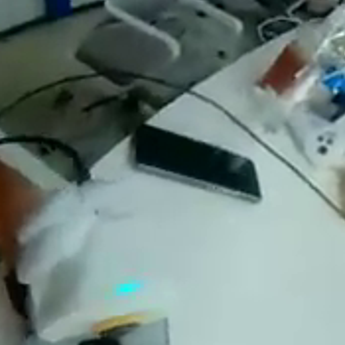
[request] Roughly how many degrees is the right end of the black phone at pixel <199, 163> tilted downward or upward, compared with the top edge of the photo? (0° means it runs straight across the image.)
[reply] 18 degrees downward
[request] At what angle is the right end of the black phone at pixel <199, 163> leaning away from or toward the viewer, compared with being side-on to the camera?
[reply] 22 degrees away from the viewer
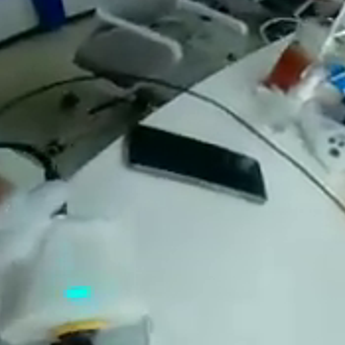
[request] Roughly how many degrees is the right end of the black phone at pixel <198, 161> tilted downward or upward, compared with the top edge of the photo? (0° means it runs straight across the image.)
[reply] 16 degrees downward
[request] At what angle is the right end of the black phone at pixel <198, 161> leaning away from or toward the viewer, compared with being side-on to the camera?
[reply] 20 degrees away from the viewer
